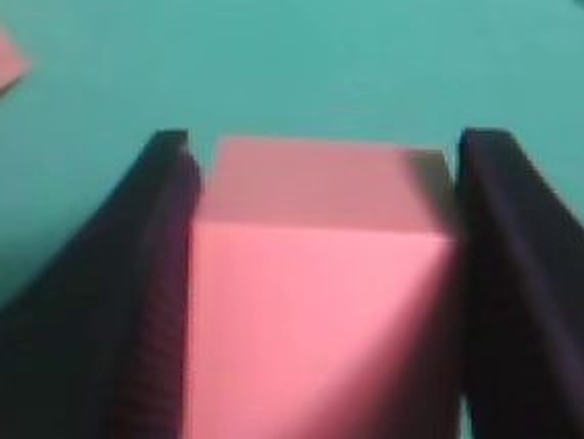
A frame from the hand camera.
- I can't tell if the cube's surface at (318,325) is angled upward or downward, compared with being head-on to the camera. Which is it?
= Downward.
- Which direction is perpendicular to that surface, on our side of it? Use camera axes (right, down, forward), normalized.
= [-0.01, 0.31, -0.95]
